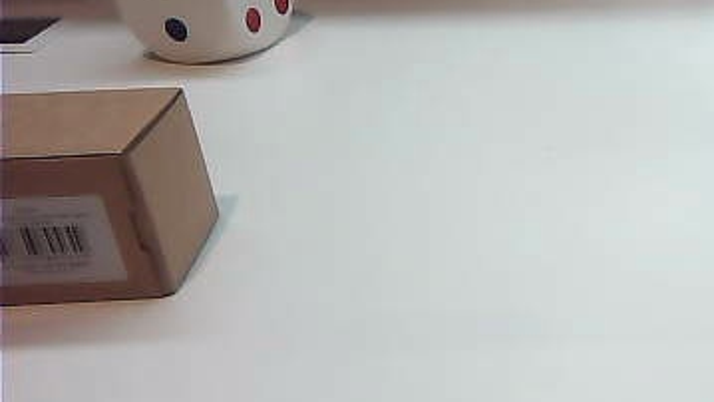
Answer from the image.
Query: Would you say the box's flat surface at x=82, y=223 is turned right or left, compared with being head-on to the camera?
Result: left
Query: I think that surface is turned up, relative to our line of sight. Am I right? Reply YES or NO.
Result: NO
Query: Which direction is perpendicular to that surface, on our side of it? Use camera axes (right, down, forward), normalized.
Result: (-0.20, 0.48, -0.86)
